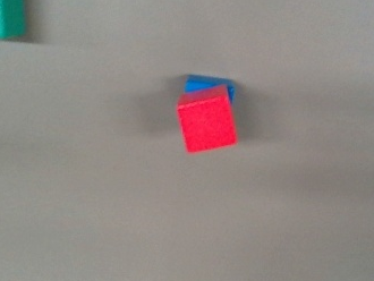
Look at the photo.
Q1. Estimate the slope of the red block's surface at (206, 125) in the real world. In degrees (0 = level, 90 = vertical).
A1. 1 degree

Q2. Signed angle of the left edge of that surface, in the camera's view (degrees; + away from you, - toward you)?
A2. 0

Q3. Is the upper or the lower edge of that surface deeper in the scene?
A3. Lower

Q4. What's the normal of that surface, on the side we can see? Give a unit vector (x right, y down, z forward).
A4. x=-0.05, y=0.29, z=-0.96

